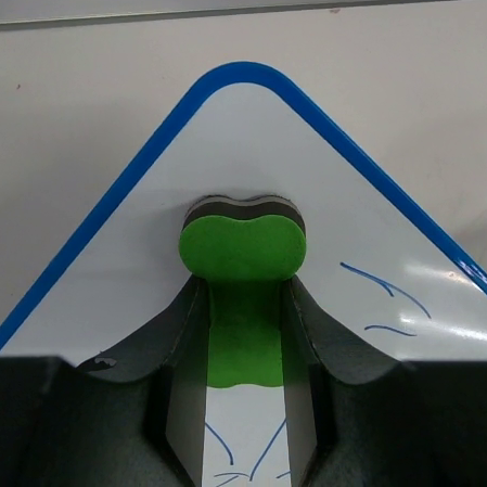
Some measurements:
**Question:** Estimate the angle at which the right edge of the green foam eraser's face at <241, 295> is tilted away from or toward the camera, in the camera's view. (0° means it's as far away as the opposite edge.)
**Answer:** 2 degrees toward.

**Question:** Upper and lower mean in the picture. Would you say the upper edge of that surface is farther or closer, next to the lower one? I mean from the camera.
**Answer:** Closer.

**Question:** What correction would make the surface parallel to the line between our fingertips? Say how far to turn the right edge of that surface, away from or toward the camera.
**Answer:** 0 degrees.

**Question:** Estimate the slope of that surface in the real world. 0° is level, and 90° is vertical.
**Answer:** 38 degrees.

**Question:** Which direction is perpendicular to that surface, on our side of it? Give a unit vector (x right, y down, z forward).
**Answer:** (-0.02, 0.44, -0.90)

